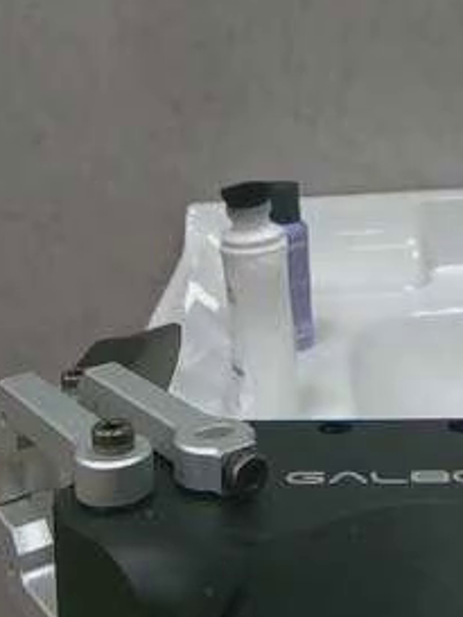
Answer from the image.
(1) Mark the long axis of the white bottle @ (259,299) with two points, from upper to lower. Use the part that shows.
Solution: (247,183) and (272,419)
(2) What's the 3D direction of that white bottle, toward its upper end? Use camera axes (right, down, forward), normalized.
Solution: x=-0.11, y=-0.95, z=-0.30
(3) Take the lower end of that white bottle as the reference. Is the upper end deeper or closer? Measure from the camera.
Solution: closer
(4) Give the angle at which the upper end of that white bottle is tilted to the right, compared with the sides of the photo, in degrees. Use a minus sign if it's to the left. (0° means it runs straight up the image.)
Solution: -6
